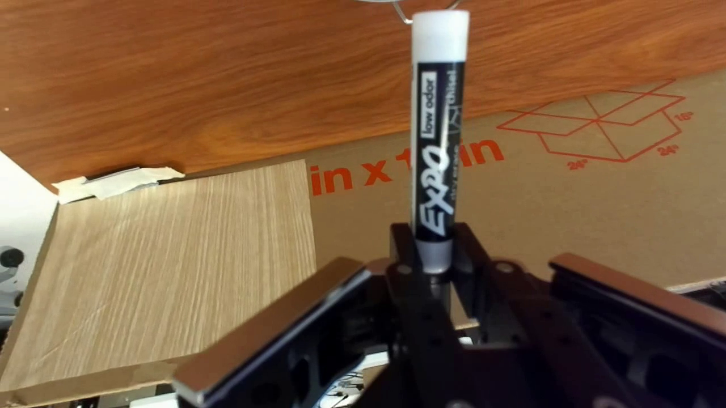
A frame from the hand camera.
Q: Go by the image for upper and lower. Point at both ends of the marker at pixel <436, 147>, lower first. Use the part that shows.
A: <433, 273> and <439, 10>
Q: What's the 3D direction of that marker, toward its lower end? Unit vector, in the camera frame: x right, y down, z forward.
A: [0.05, 0.91, 0.41]
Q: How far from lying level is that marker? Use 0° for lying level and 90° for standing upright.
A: 30 degrees.
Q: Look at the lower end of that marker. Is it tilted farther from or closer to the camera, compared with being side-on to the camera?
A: Farther.
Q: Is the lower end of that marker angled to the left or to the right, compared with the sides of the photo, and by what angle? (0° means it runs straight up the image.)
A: Left by 1 degree.
